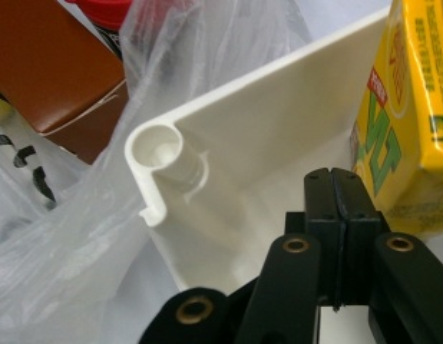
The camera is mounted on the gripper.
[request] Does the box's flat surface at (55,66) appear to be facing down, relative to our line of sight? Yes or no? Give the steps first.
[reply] Normal (right, down, forward): (-0.21, -0.38, -0.90)
Result: no
